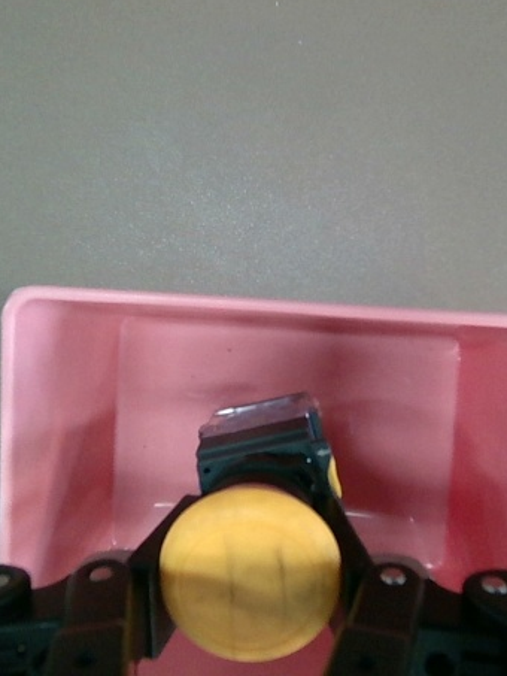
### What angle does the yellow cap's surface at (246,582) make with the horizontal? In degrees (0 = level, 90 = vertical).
2 degrees.

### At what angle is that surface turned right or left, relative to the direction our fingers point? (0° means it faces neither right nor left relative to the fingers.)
Left by 2 degrees.

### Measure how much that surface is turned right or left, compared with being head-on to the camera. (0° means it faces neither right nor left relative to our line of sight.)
Left by 7 degrees.

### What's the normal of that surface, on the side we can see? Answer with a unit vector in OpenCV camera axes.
x=-0.10, y=0.07, z=-0.99

